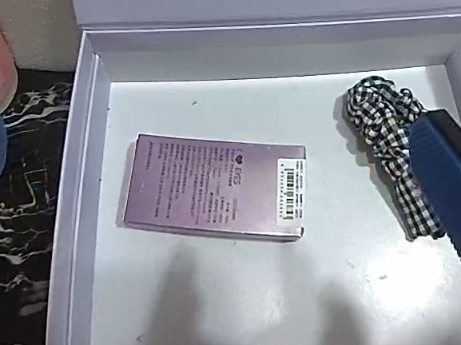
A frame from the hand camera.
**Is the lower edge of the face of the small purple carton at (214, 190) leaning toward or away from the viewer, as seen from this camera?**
toward the viewer

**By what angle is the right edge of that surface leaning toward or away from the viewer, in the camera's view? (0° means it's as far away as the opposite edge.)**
toward the viewer by 3°

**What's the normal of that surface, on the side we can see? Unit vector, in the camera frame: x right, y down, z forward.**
[-0.02, -0.26, -0.97]

